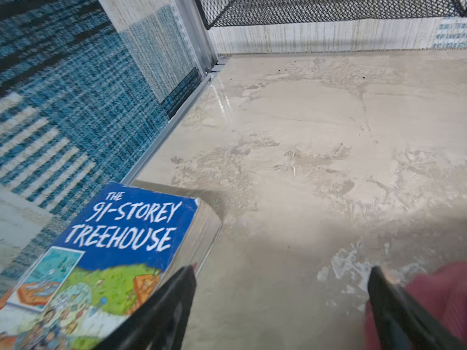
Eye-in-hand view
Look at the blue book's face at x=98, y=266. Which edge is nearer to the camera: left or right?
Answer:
the right edge
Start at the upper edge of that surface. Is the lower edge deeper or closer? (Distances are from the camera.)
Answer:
closer
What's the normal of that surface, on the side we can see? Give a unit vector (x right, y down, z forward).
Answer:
x=-0.38, y=-0.62, z=-0.68
